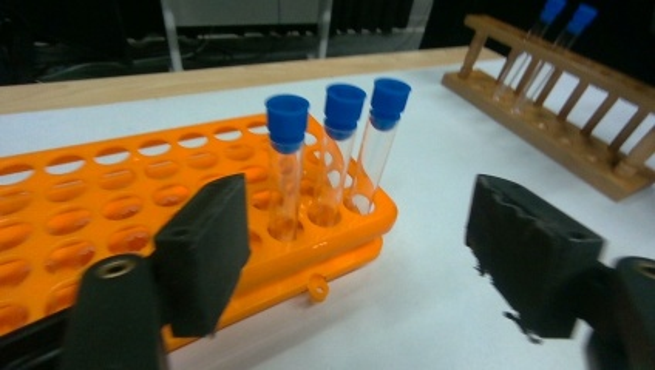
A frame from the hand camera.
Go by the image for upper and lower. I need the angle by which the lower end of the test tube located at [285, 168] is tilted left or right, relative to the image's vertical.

2 degrees left

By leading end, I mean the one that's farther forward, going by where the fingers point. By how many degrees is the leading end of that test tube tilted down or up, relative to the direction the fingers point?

64 degrees down

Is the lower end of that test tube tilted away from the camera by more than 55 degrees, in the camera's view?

no

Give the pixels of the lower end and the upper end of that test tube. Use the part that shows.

[283, 241] and [288, 95]

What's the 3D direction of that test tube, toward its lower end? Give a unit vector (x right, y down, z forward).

(-0.11, 0.72, 0.68)

